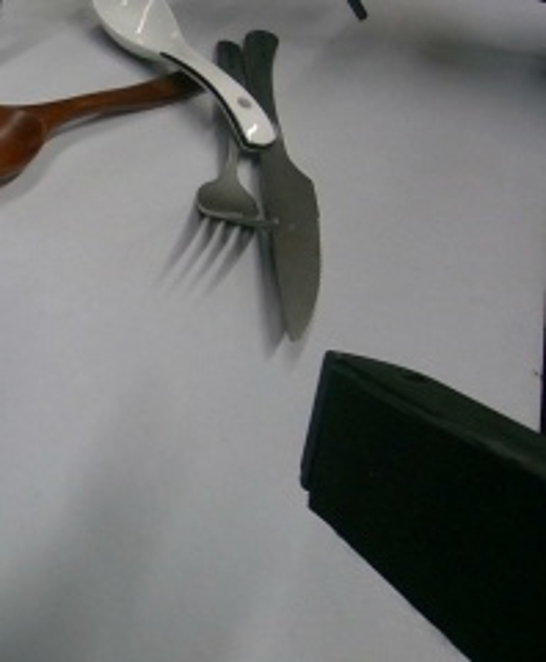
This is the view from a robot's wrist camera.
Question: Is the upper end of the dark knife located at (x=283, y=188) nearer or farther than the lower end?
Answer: farther

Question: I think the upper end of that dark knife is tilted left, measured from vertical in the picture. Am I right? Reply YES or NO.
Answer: YES

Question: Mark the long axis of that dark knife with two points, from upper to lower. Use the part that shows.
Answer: (x=253, y=32) and (x=311, y=336)

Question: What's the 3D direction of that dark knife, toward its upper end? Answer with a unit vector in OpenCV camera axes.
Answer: x=-0.09, y=-0.73, z=0.68

